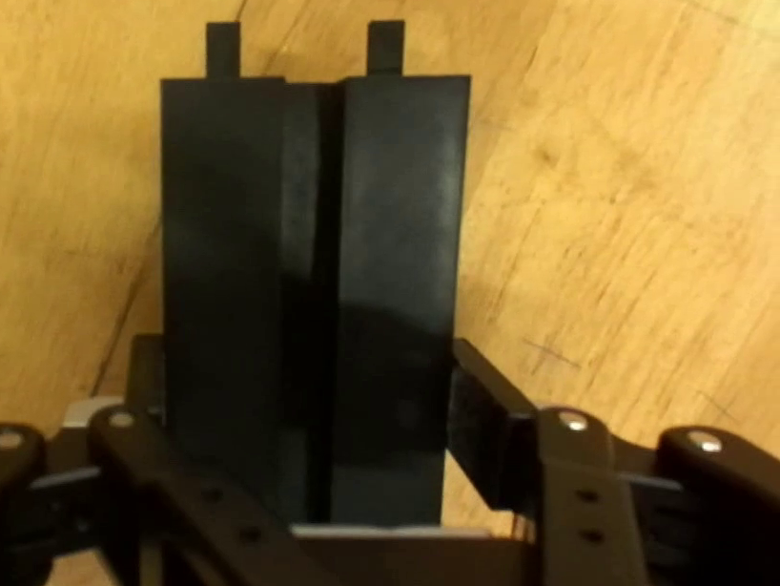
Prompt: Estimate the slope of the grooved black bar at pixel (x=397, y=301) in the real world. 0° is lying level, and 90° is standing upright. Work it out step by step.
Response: Ends: upper (x=412, y=75); lower (x=382, y=529)
Axis, lower to upper (right, down, forward): [0.06, -0.97, -0.22]
Up: [0.33, 0.14, -0.93]
Result: 5°

